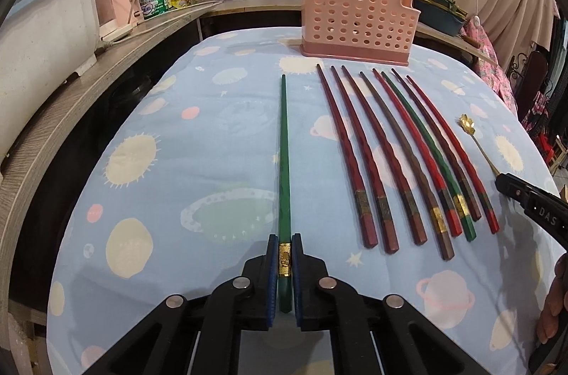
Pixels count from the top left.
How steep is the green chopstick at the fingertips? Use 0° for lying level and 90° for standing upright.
2°.

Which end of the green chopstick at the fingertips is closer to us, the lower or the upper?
Lower.

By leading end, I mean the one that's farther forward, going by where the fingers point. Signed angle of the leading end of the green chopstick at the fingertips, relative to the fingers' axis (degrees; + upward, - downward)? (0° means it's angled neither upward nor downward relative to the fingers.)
38

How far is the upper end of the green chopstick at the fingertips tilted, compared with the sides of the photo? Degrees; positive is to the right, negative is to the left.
-1

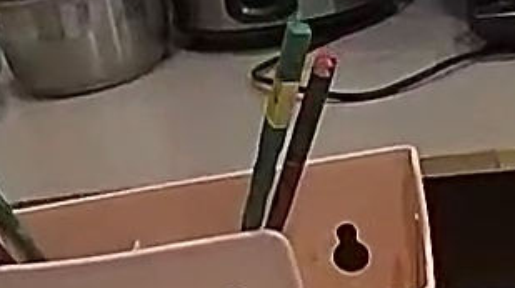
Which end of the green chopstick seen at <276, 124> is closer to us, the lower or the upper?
Upper.

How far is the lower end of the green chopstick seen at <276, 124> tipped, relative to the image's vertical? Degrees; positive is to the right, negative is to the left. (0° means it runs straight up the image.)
-14

